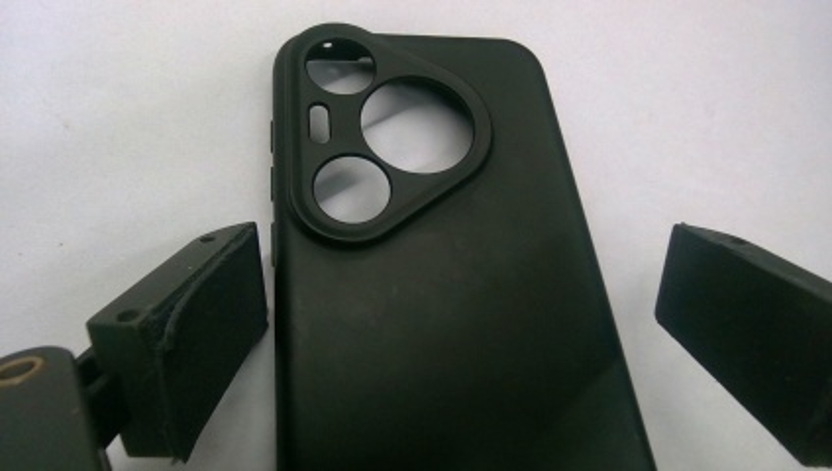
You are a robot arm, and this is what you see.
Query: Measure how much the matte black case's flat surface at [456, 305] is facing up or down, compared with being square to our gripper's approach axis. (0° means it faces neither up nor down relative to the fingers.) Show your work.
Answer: Normal (right, down, forward): [0.14, -0.34, -0.93]
Fingers: [0.00, -0.30, 0.95]
Result: Up by 38°.
